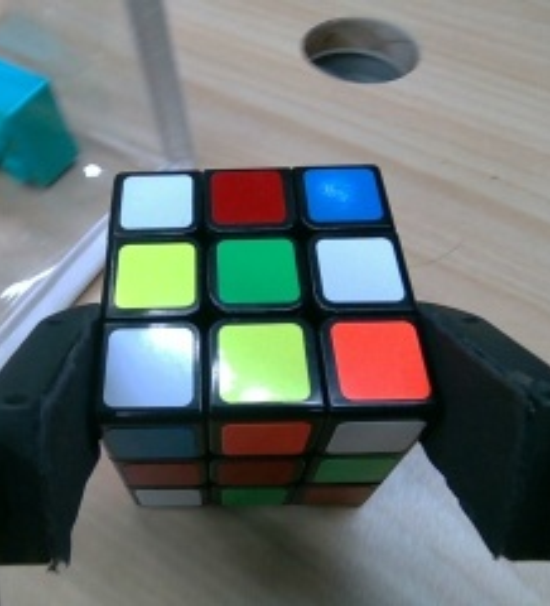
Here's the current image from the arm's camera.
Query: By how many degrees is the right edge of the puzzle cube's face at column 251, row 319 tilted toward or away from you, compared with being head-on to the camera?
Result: away from me by 3°
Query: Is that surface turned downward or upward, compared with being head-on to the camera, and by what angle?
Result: upward by 30°
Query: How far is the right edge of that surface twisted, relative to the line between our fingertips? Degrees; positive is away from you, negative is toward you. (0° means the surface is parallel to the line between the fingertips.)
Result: -1
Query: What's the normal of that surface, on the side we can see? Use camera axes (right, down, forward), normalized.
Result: (0.09, -0.53, -0.85)
